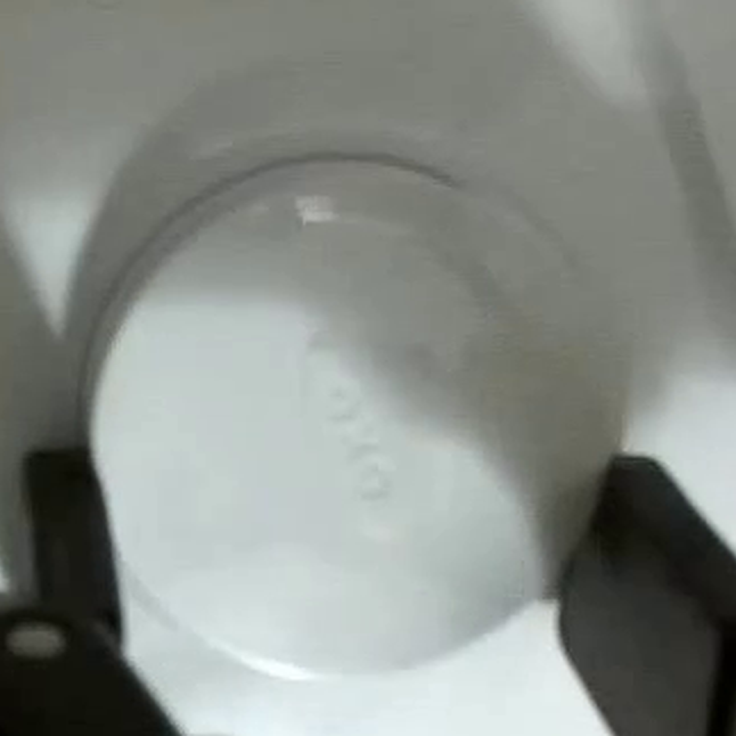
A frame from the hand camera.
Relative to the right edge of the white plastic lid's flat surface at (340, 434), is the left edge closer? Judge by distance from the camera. Yes.
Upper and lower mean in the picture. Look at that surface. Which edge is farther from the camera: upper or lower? Lower.
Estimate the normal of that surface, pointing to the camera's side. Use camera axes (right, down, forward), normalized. [0.21, 0.23, -0.95]
